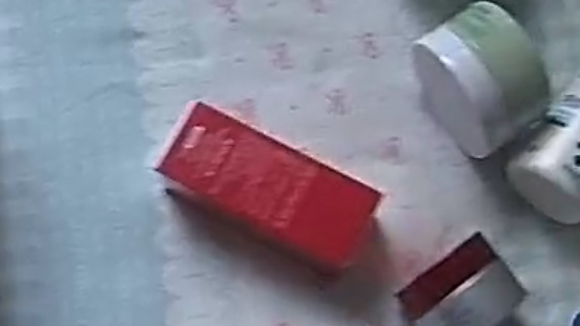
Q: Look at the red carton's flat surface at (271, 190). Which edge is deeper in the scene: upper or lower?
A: upper
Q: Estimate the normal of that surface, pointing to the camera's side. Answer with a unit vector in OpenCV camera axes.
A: x=0.02, y=-0.24, z=-0.97
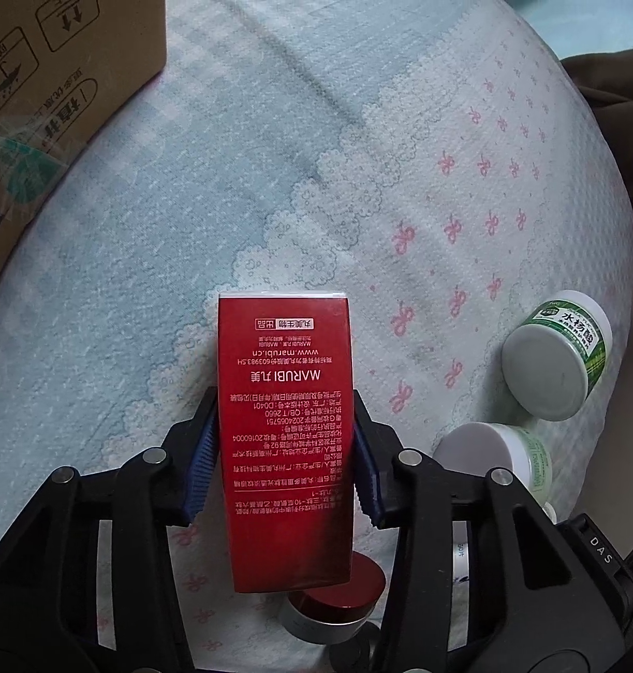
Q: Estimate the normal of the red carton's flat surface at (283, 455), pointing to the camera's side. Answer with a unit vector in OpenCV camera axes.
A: x=0.20, y=-0.19, z=-0.96
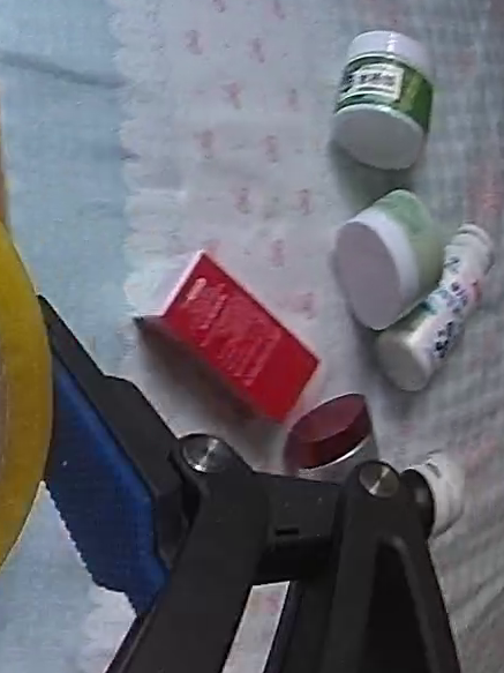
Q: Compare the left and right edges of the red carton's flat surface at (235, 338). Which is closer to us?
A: left
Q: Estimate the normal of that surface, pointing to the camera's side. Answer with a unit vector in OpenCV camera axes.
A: x=0.49, y=0.04, z=-0.87
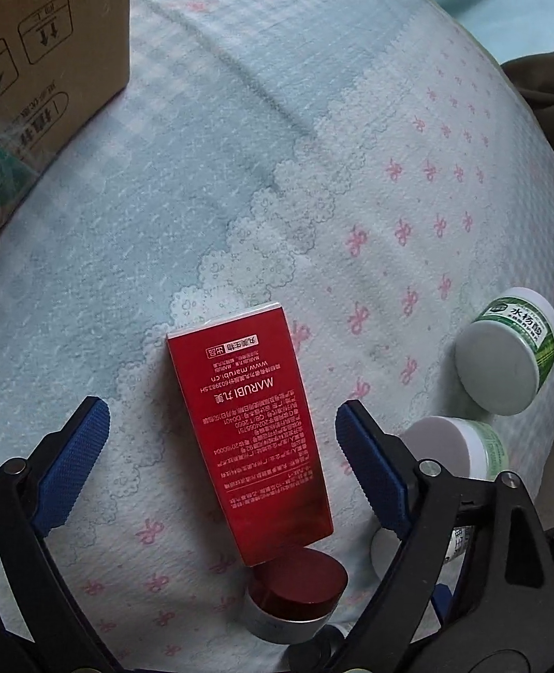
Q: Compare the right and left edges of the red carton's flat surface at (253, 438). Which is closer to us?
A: left
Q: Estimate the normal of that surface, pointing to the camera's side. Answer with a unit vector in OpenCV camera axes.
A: x=0.31, y=0.04, z=-0.95
